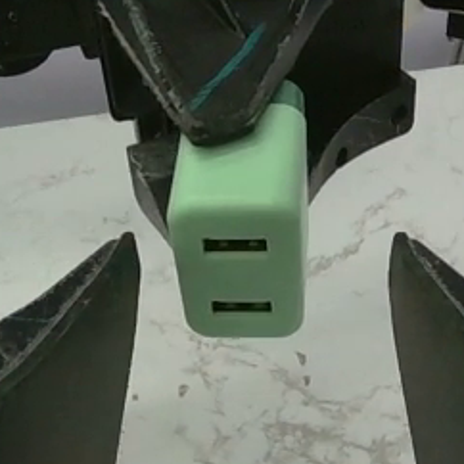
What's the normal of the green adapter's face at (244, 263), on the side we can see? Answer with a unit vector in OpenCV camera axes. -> [-0.10, 0.67, -0.73]
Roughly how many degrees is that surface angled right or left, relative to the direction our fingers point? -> left by 4°
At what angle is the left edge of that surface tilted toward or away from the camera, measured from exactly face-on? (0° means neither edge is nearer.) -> away from the camera by 7°
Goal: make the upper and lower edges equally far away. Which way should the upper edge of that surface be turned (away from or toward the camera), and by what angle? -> turn it away from the camera by 45°
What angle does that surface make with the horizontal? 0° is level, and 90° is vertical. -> 88°
